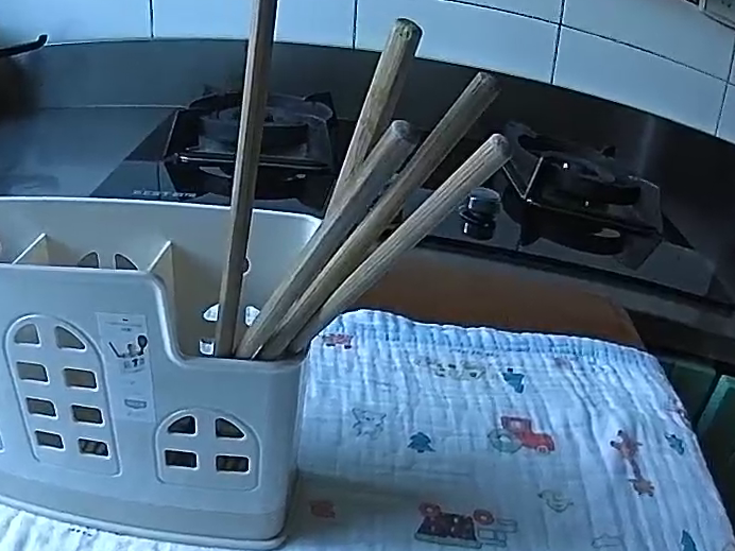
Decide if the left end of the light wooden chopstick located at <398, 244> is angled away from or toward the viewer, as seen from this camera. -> Away.
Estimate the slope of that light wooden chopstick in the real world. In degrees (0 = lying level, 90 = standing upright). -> 55 deg.
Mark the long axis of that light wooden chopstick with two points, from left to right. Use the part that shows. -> <287, 349> and <508, 140>
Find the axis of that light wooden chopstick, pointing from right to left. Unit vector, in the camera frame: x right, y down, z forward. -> (-0.54, 0.50, 0.68)
